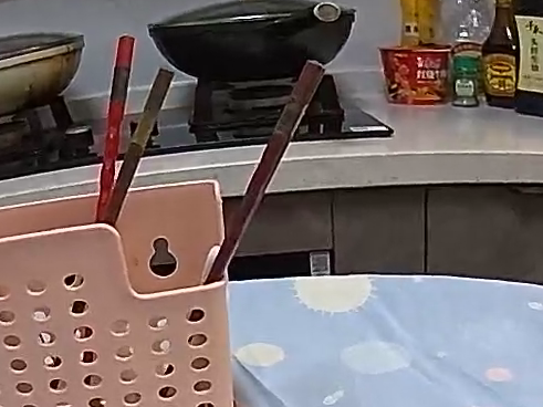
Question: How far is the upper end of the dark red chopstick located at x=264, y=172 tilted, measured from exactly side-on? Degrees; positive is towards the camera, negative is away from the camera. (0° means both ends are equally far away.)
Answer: 7

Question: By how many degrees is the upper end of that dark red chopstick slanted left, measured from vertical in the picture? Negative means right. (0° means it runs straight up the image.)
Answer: -26

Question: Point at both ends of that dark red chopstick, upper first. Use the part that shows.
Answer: x=318, y=62 and x=211, y=285

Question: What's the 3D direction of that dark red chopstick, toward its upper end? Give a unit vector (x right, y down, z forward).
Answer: [0.43, -0.89, -0.16]

